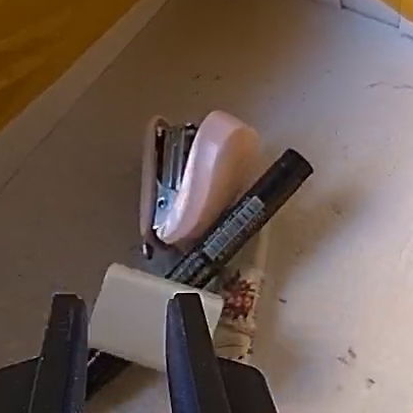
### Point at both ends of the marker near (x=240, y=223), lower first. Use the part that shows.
(x=177, y=290) and (x=302, y=156)

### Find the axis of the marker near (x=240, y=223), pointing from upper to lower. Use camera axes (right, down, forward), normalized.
[-0.69, 0.72, -0.09]

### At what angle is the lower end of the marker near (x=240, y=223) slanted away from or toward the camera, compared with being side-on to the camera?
6° toward the camera

